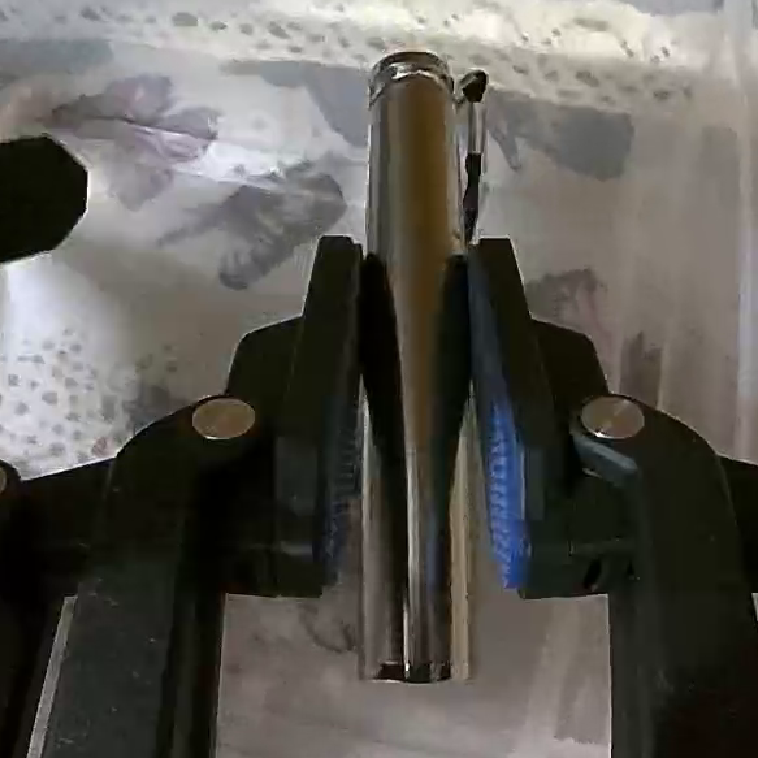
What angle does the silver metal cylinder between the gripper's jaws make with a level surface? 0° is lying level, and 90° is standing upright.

3 degrees

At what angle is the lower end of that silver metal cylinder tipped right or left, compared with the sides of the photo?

1 degree left

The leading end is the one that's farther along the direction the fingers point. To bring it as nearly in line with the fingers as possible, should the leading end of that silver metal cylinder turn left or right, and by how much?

turn it 1 degree left

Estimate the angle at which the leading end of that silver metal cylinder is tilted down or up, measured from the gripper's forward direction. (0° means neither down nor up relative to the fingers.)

33 degrees up

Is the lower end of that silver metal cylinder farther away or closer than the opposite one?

closer

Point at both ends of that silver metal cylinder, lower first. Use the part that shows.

(x=409, y=681) and (x=417, y=52)

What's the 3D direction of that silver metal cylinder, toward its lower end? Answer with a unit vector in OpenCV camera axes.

[-0.03, 0.94, -0.35]

